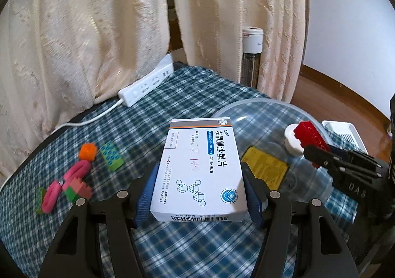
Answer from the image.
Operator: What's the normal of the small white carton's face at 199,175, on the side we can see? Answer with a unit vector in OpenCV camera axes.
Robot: (-0.05, -0.72, -0.69)
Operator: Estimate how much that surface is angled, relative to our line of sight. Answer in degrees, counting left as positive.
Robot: 3
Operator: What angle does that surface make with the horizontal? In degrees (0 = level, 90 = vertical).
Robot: 7 degrees
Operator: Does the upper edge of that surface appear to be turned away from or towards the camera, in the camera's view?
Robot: away from the camera
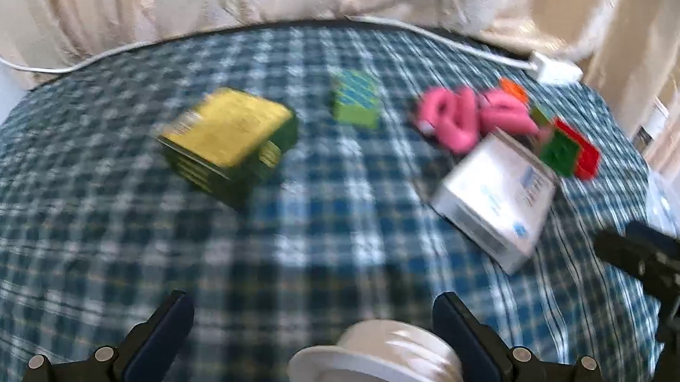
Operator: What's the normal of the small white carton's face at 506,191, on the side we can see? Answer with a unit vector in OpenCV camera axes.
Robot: (0.10, -0.65, -0.76)
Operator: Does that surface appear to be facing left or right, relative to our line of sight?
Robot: right
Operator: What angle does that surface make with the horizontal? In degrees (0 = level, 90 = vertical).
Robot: 1 degree
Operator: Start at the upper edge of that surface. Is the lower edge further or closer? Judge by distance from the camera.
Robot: closer
